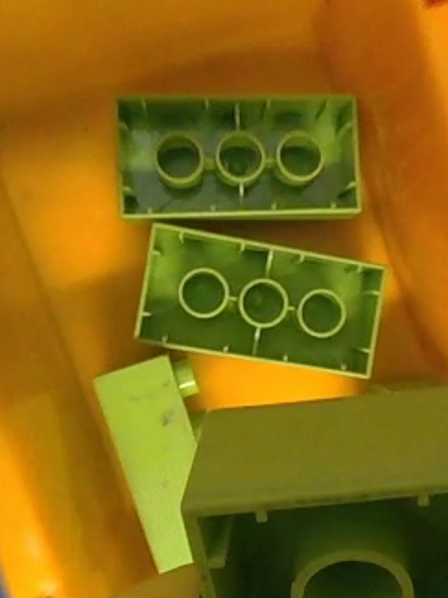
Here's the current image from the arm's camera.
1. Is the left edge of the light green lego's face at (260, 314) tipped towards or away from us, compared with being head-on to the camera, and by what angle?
towards by 3°
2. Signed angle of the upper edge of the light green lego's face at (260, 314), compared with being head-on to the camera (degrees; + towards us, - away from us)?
0
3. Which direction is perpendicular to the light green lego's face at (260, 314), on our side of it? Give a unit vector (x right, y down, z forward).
[0.00, -0.02, -1.00]
